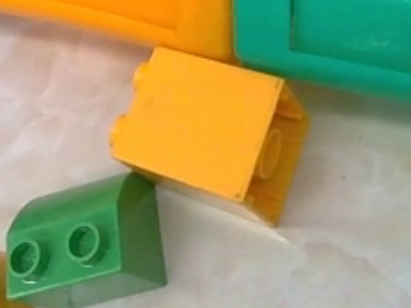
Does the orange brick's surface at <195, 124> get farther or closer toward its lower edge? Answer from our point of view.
Closer.
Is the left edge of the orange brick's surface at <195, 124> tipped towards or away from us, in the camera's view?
Away.
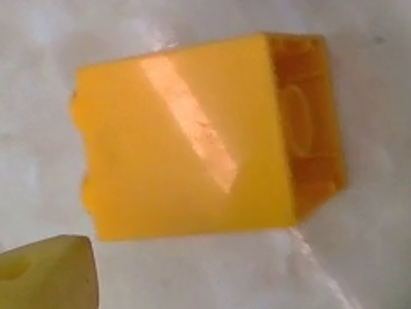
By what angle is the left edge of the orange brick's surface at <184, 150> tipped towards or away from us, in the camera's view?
Away by 30°.
